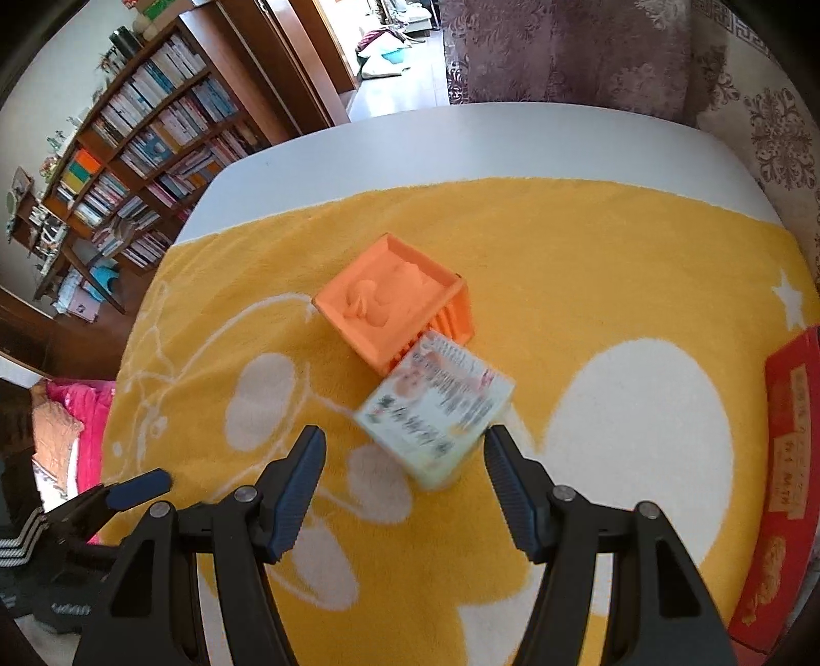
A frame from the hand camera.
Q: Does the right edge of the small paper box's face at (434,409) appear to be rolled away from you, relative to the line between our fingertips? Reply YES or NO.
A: NO
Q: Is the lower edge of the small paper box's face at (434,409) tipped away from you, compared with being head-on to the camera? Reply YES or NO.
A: NO
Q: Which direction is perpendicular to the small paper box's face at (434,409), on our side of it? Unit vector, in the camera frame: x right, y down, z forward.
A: [-0.21, -0.43, -0.88]
